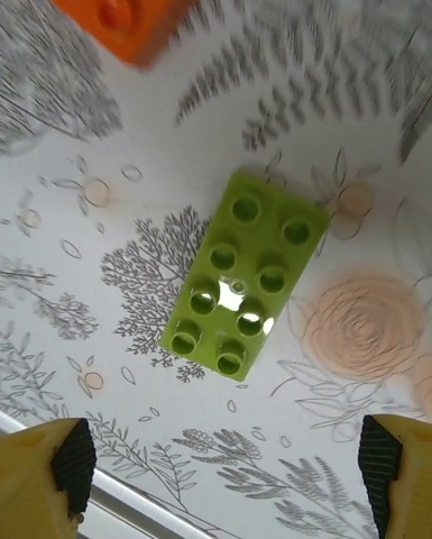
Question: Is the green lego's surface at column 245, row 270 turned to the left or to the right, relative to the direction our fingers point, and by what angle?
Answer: left by 7 deg

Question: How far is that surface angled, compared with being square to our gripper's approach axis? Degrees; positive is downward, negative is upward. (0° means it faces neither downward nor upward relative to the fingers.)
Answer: -7

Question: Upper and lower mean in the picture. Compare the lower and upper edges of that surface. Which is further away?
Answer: lower

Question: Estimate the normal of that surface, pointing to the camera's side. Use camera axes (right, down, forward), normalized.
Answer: x=-0.13, y=0.30, z=-0.94

